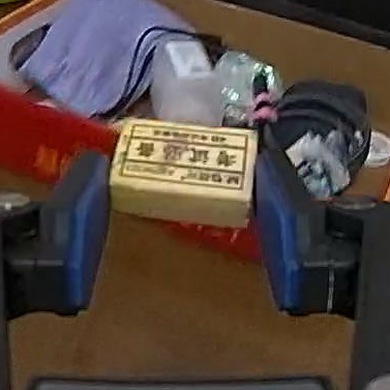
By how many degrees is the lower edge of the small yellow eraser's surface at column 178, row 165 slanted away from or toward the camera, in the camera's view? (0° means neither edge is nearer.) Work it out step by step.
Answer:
Normal (right, down, forward): (0.01, -0.65, -0.76)
Result: 42 deg toward
